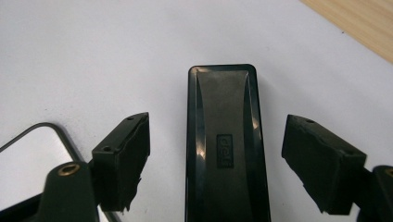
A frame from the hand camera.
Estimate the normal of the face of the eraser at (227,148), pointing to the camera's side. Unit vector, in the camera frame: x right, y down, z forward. [-0.08, -0.31, -0.95]
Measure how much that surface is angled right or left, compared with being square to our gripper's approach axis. Left by 6 degrees
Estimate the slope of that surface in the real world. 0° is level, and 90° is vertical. 1 degree
